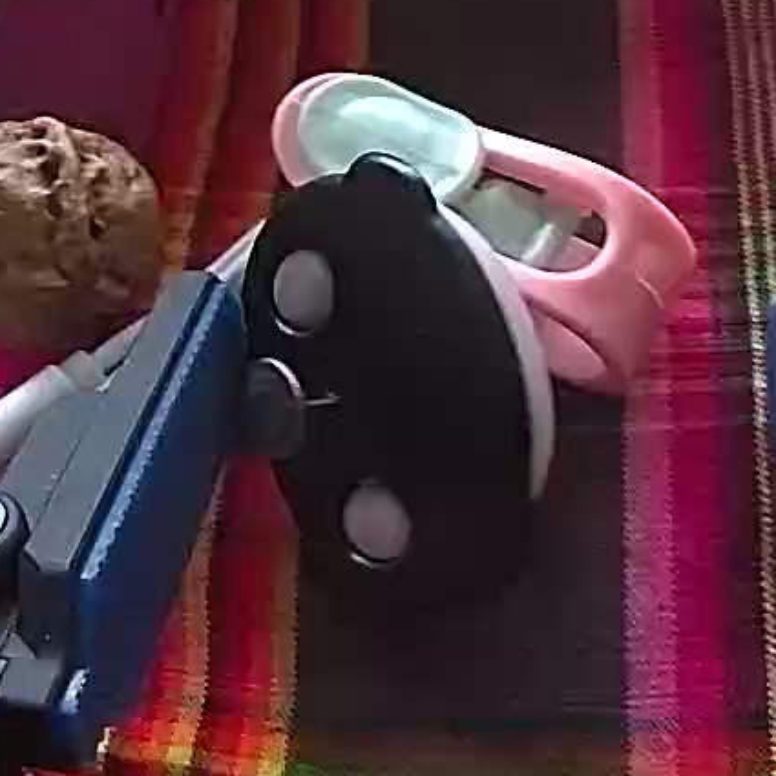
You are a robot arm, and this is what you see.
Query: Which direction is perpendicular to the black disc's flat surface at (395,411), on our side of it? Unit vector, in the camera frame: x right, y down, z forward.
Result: [-0.36, 0.22, -0.90]
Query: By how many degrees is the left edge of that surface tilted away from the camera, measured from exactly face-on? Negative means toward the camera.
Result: 22
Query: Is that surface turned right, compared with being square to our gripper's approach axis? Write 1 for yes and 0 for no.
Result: 0
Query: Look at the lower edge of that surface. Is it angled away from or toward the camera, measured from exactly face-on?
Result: away from the camera
